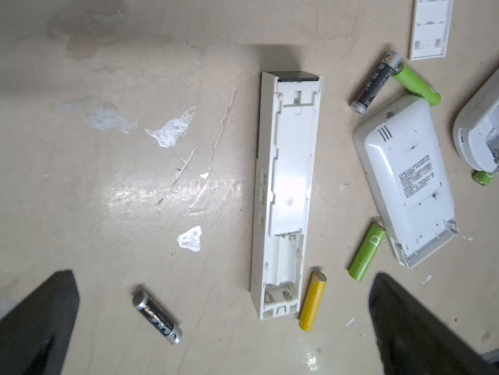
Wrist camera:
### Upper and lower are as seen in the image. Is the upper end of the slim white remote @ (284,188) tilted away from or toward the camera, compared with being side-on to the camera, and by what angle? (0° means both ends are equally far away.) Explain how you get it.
Ends: upper (295,71); lower (272,322)
Axis, lower to upper (right, down, forward): (0.06, -0.87, -0.48)
Result: Toward the camera by 32°.

